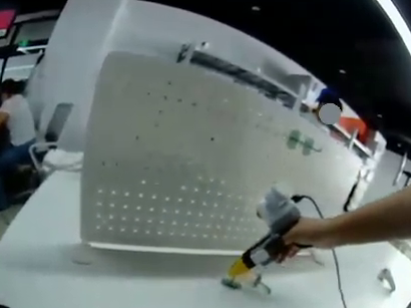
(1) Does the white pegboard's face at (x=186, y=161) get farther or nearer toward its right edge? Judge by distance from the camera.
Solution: farther
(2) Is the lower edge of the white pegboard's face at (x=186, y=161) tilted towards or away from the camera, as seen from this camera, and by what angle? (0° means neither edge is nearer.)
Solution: 16 degrees away from the camera
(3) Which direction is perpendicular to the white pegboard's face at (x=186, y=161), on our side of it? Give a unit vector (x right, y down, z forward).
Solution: x=0.31, y=0.24, z=-0.92
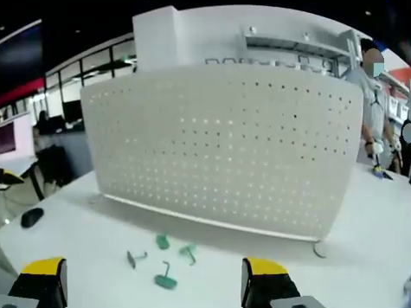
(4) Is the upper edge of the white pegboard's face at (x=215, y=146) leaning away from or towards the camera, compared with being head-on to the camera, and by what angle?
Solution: 16 degrees towards the camera
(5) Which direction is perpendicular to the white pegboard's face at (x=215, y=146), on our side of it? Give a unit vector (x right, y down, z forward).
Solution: x=-0.25, y=0.31, z=-0.92
